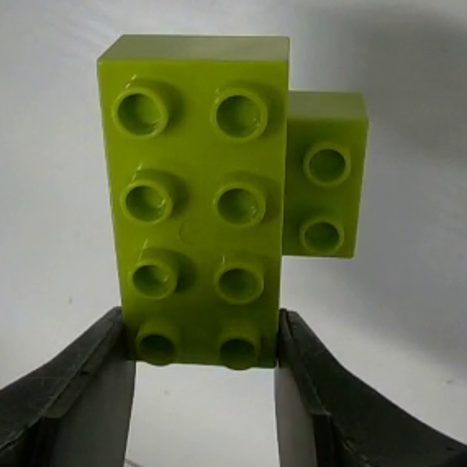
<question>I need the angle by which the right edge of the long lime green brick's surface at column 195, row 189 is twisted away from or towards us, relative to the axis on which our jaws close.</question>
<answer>4° towards</answer>
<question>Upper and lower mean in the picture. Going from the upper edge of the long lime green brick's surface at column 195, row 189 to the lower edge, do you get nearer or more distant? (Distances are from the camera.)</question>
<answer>More distant</answer>
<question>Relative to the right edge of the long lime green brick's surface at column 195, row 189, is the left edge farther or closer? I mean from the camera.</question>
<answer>Farther</answer>
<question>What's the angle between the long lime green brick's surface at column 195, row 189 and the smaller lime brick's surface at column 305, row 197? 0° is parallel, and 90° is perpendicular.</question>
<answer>2°</answer>
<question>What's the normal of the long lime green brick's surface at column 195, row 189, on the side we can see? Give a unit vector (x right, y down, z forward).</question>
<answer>x=-0.08, y=0.47, z=-0.88</answer>
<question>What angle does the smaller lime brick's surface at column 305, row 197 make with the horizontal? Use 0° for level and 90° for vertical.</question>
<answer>17°</answer>
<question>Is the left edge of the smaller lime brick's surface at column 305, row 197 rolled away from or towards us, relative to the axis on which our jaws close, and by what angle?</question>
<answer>3° away</answer>
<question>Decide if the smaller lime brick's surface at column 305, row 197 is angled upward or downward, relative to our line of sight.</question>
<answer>Down</answer>
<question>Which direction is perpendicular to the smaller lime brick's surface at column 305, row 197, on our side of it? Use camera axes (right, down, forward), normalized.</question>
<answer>x=-0.05, y=0.47, z=-0.88</answer>
